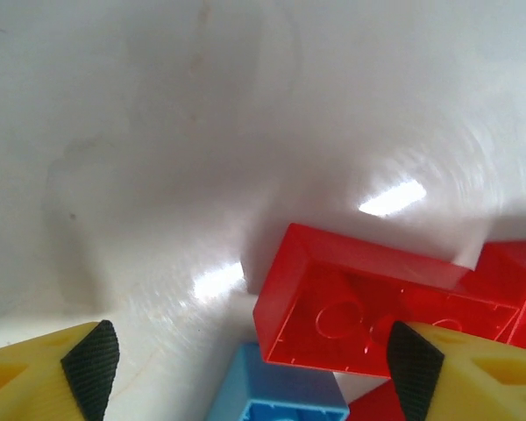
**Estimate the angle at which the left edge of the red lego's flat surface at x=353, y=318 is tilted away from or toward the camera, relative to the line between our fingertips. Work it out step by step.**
Normal (right, down, forward): [0.18, 0.37, -0.91]
Line between the fingertips: [1.00, -0.02, 0.03]
Result: Toward by 8 deg

